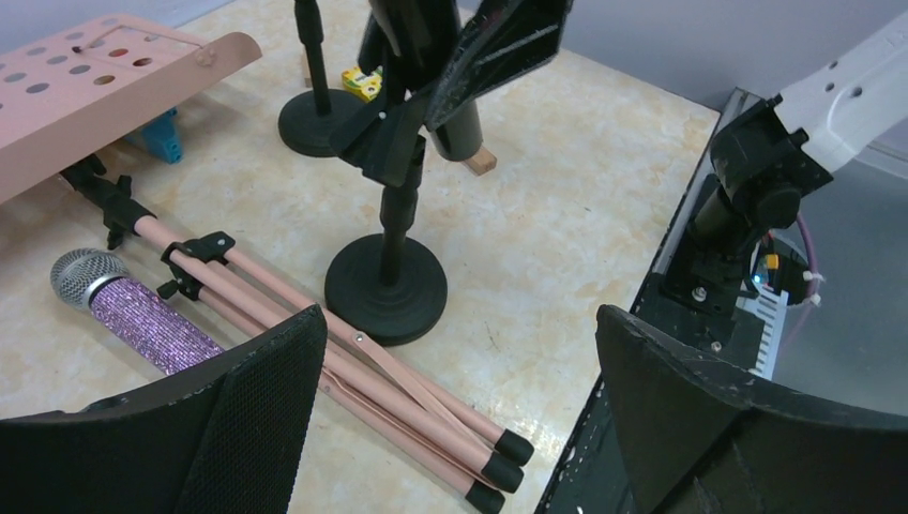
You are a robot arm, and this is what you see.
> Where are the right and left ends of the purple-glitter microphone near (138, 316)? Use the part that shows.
(206, 368) and (61, 257)
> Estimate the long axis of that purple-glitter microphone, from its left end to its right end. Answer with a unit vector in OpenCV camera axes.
[0.84, 0.50, -0.23]
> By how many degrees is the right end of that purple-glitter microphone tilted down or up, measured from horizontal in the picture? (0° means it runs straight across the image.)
37° down
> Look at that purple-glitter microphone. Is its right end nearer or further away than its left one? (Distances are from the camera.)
nearer
